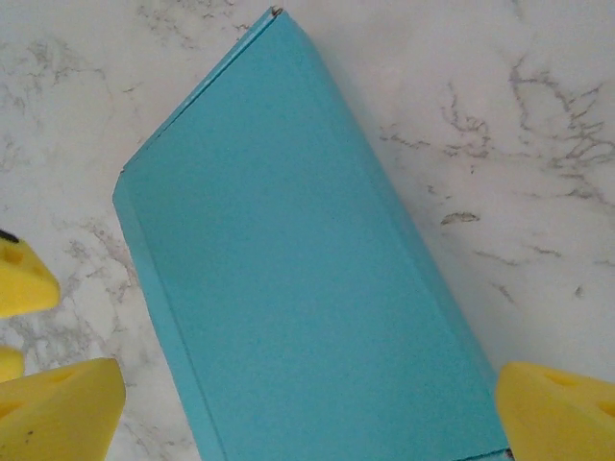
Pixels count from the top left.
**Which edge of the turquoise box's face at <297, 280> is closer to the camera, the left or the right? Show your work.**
Normal (right, down, forward): x=-0.48, y=-0.02, z=-0.88
Result: right

